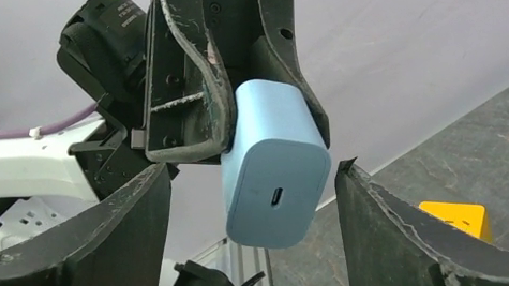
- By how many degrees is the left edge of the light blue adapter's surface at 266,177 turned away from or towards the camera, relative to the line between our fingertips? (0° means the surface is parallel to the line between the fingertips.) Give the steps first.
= Normal (right, down, forward): [0.08, 0.53, -0.85]
Line between the fingertips: [1.00, 0.00, -0.01]
Result: 5 deg towards the camera.
